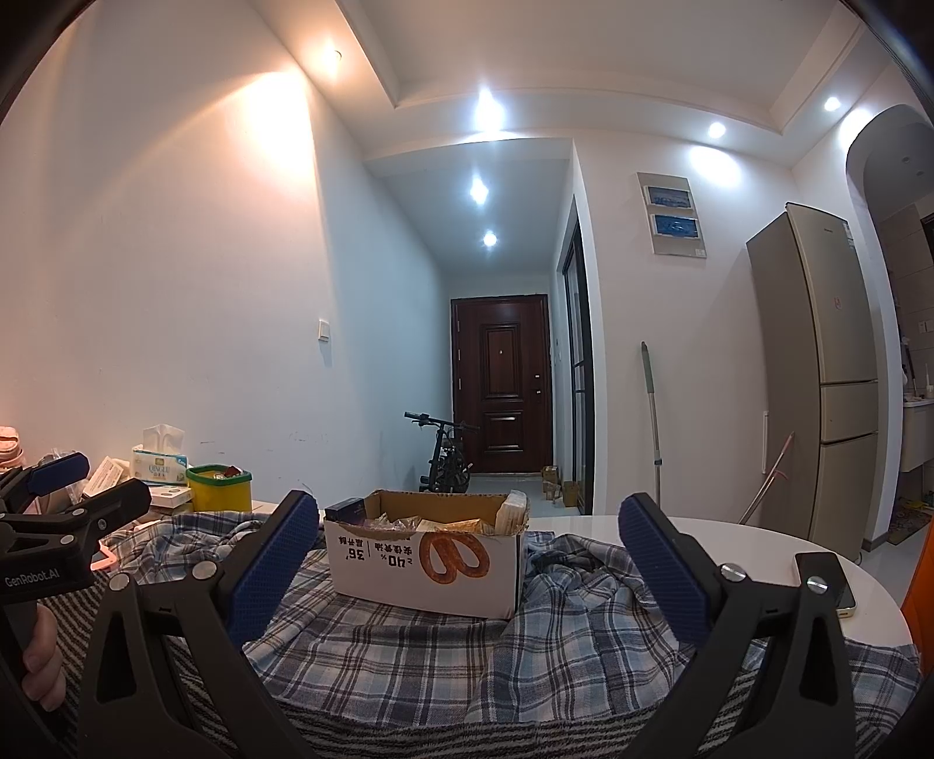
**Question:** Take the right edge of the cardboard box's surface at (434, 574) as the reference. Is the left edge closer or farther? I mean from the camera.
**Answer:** farther

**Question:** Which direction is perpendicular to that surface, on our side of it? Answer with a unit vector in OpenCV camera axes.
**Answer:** x=-0.27, y=-0.07, z=-0.96

